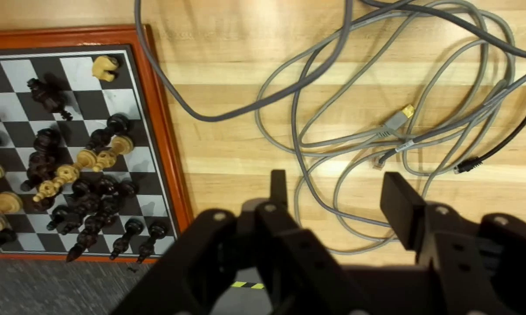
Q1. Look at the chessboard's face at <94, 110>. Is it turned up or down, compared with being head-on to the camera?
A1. down

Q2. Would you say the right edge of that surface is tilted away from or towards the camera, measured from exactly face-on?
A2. towards

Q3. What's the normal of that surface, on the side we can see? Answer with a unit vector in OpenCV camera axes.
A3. (-0.12, 0.47, -0.87)

